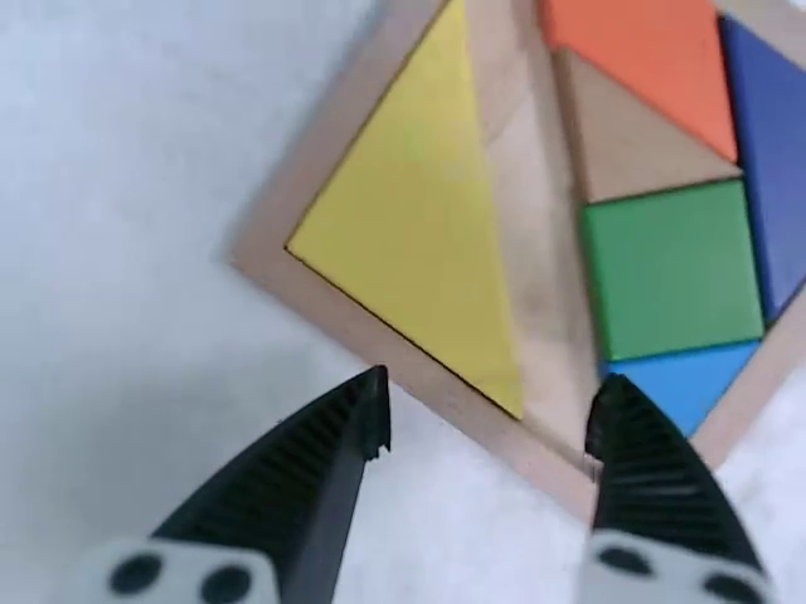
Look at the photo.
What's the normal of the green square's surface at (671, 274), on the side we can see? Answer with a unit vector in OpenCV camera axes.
[-0.07, 0.07, -1.00]
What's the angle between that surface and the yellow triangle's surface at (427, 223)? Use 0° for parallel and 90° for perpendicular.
2 degrees.
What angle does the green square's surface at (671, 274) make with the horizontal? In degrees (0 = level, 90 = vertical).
1 degree.
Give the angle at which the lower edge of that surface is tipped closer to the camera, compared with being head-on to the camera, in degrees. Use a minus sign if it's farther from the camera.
-1
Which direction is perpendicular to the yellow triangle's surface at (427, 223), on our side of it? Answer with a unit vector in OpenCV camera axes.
[-0.03, 0.07, -1.00]
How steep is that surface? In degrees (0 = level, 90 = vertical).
1 degree.
